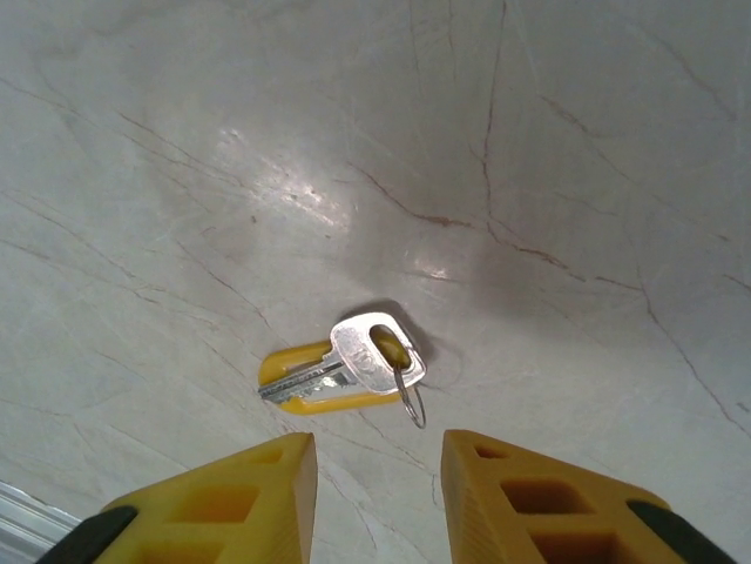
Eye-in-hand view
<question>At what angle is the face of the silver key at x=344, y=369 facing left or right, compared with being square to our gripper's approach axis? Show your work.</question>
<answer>Normal (right, down, forward): [-0.21, 0.53, -0.82]
Fingers: [-0.01, -0.44, 0.90]
Result: Left by 12°.</answer>
